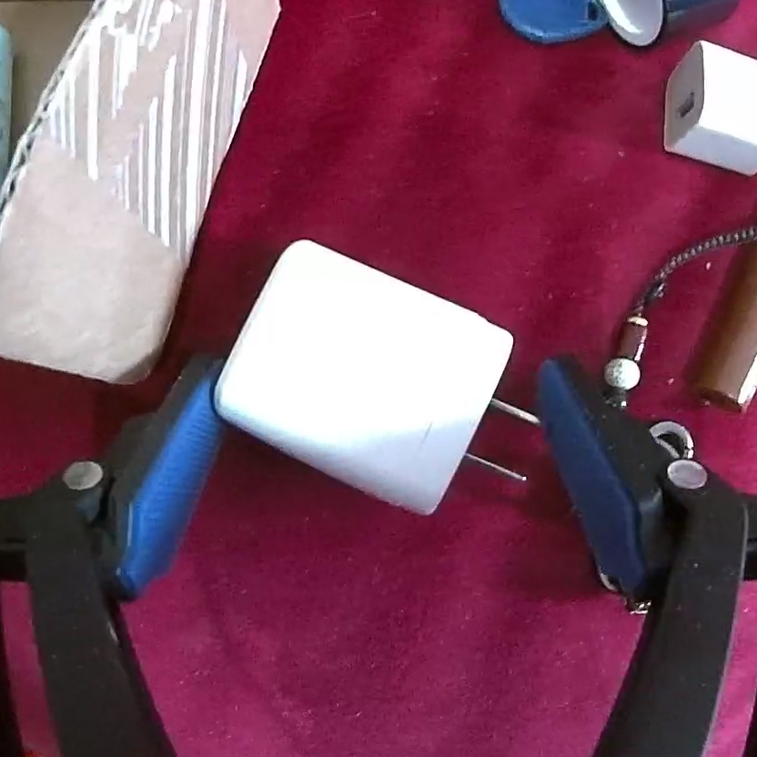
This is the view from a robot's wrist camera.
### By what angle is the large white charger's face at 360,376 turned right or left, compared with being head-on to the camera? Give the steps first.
Normal (right, down, forward): x=0.00, y=-0.06, z=-1.00
Result: 2° left

